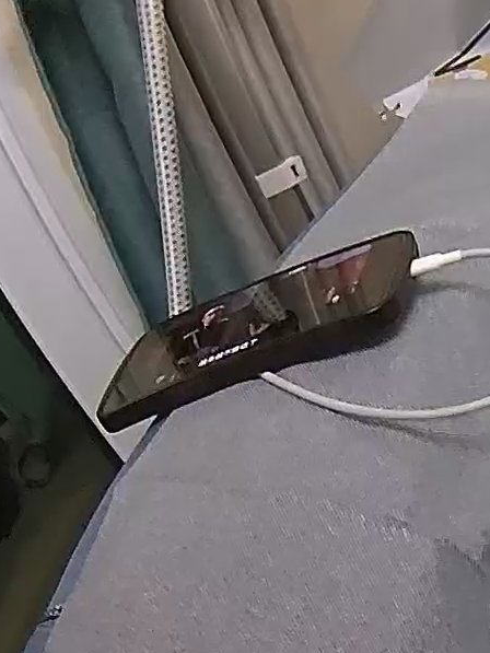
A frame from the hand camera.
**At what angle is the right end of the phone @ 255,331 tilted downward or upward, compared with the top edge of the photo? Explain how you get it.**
Ends: right 423,268; left 95,408
Result: Up by 23°.

